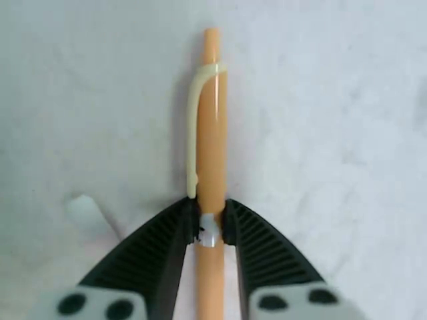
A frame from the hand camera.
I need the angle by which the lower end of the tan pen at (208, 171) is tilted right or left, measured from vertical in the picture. 1° right.
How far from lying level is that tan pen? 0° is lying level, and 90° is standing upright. 4°.
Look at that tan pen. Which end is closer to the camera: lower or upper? Upper.
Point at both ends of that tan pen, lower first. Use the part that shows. (210, 319) and (205, 28)
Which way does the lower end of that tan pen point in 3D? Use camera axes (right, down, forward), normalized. x=0.01, y=0.98, z=0.21
